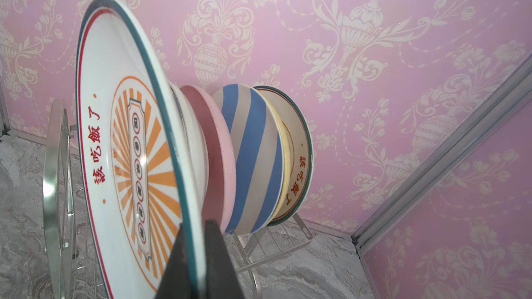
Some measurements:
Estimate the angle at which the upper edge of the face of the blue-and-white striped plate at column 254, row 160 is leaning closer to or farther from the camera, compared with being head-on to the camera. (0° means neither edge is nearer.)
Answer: 2° closer.
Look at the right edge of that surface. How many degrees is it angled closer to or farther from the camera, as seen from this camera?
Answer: 45° closer.
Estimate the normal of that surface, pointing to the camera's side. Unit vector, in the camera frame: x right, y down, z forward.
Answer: [-0.67, 0.00, -0.74]
